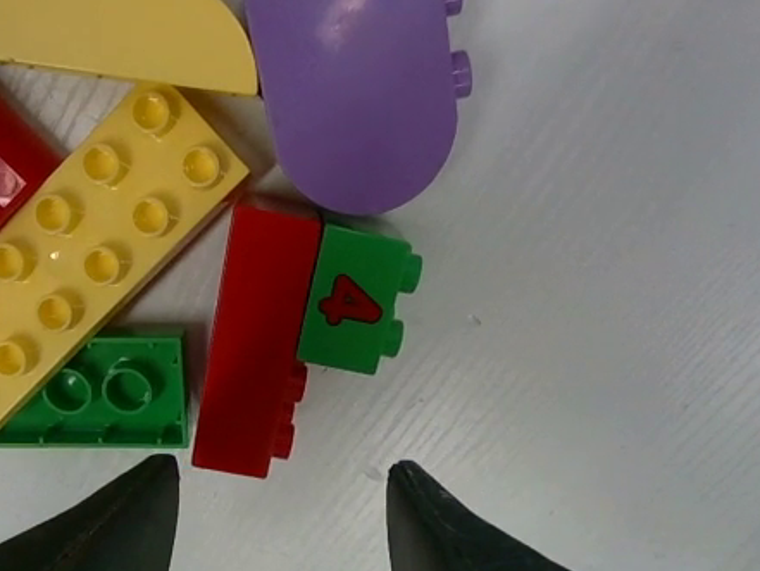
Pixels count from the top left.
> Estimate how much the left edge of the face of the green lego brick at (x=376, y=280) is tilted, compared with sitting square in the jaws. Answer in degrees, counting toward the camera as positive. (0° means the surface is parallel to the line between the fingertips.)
2
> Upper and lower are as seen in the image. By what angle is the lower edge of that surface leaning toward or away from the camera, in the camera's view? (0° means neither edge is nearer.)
14 deg away from the camera
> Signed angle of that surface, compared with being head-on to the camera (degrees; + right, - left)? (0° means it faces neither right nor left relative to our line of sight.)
8
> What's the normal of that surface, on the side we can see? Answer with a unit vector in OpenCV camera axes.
(0.13, 0.24, -0.96)
